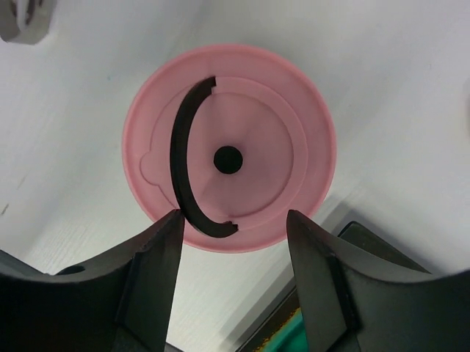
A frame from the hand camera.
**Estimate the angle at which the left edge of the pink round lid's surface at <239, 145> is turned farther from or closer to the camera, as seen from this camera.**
farther by 2°

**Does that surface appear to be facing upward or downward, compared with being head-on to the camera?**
down

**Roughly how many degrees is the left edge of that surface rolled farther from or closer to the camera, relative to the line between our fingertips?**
farther by 3°

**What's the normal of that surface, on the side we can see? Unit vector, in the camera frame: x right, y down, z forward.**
[-0.06, 0.30, -0.95]

